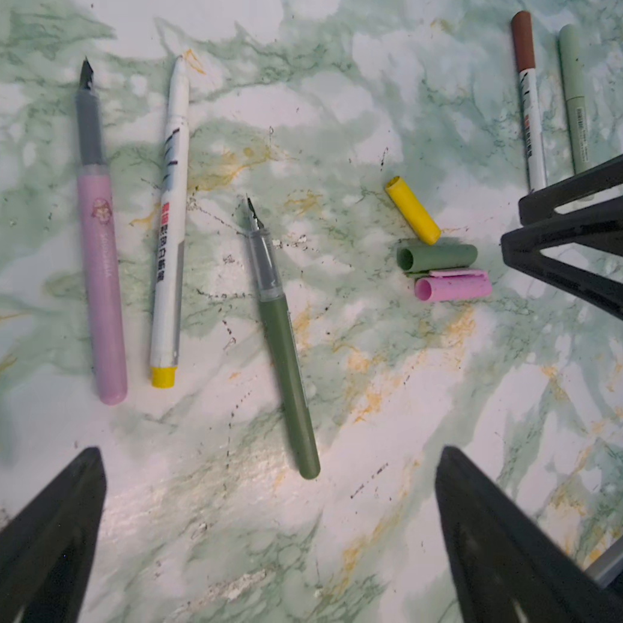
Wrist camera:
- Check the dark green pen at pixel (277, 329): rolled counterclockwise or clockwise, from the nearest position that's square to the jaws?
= Counterclockwise
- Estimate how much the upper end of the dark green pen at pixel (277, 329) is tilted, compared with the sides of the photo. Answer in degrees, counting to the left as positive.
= 13
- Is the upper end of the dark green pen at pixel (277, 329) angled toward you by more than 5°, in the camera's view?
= Yes
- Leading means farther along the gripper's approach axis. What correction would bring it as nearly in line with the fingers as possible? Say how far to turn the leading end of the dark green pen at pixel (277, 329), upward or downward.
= Turn it 63° downward
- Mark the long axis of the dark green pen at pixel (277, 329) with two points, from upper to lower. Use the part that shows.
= (248, 198) and (311, 479)
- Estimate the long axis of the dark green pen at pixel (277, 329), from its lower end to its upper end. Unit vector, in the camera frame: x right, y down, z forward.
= [-0.22, -0.96, -0.19]
